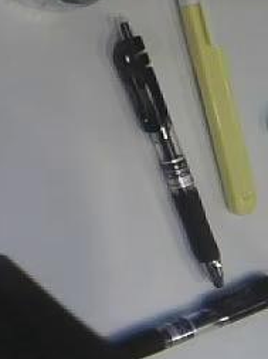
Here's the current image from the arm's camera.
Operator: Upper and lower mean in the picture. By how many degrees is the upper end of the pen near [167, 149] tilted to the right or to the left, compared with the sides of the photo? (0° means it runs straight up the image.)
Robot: to the left by 21 degrees
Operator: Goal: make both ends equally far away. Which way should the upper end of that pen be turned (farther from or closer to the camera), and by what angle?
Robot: turn it farther from the camera by 16 degrees
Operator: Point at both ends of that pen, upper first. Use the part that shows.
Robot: [118, 20] and [219, 287]
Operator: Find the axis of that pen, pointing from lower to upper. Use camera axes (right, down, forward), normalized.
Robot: x=-0.30, y=-0.91, z=-0.29
